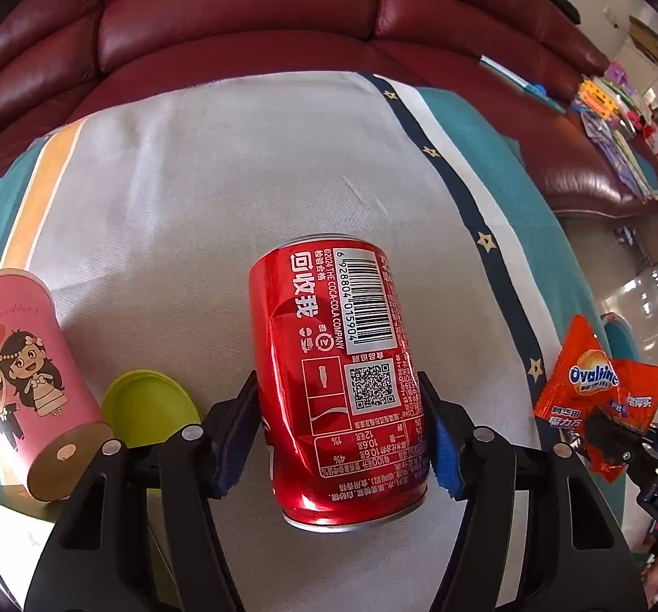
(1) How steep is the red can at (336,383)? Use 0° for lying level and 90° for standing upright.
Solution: 4°
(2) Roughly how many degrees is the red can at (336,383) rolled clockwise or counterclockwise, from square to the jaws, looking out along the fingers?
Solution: 8° counterclockwise
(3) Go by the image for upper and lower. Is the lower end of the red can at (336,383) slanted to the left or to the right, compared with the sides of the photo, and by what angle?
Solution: 7° to the right
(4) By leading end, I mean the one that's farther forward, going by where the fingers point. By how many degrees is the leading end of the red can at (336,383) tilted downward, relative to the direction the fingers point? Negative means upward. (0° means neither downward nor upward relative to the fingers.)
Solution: -59
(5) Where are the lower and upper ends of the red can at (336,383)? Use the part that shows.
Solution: (354,529) and (318,234)
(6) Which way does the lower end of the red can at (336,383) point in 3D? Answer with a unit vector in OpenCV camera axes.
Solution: x=0.11, y=0.96, z=-0.27
